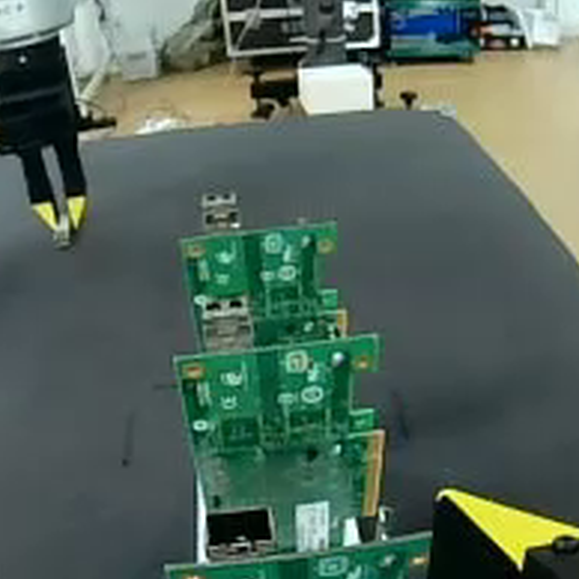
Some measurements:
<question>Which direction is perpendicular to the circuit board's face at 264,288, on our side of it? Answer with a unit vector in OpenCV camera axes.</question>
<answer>[0.09, 0.57, -0.82]</answer>
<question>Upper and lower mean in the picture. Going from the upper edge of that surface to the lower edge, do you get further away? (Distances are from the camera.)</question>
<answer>Yep</answer>
